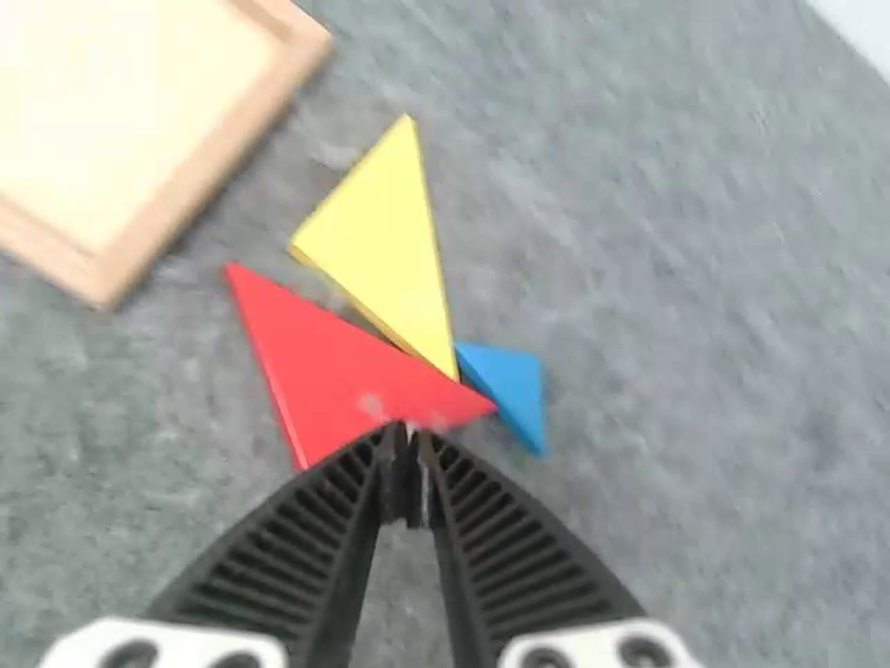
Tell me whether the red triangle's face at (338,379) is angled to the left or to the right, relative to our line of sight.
Right.
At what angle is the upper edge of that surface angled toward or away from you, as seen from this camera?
Away by 12 degrees.
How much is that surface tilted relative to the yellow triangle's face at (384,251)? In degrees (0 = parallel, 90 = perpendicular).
1 degree.
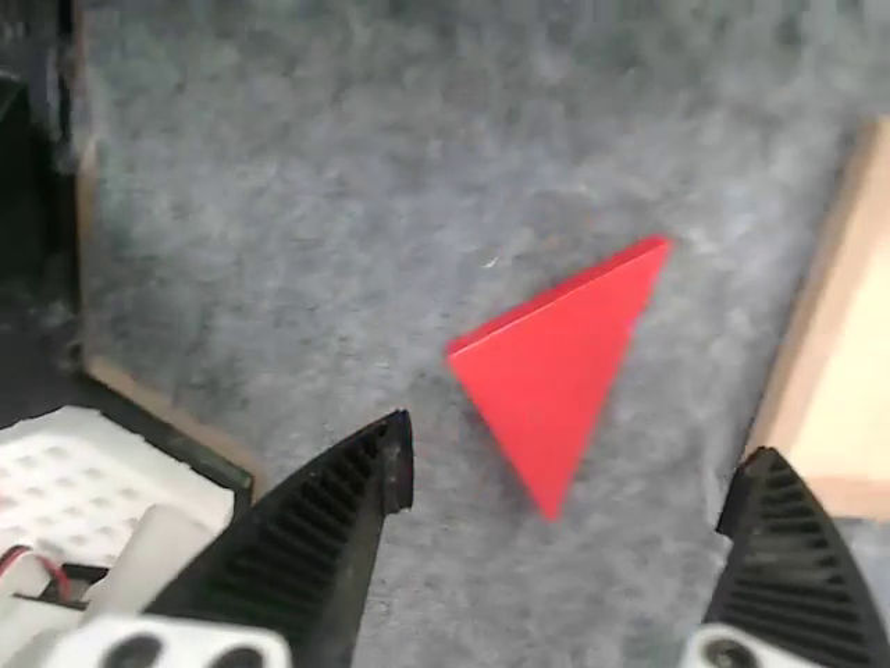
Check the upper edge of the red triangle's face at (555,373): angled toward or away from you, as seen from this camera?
Toward.
